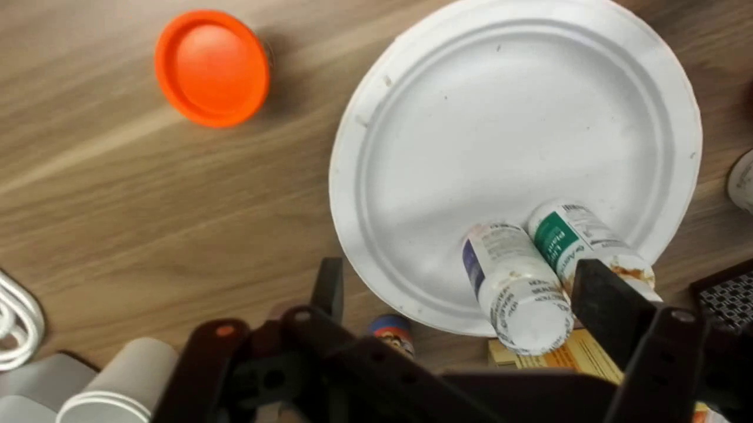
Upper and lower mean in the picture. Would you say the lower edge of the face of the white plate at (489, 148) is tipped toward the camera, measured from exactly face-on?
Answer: No.
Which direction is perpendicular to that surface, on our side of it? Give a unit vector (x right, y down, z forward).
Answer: x=0.01, y=0.41, z=-0.91
